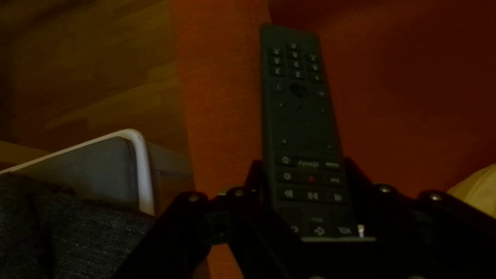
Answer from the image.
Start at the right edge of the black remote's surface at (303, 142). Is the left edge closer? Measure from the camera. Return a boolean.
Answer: true
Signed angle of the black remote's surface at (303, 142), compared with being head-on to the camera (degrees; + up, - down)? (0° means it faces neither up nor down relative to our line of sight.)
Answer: 33
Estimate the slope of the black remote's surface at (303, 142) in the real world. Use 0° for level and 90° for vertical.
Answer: 28 deg
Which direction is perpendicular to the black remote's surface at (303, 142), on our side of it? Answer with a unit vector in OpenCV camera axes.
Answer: (0.13, -0.52, -0.84)
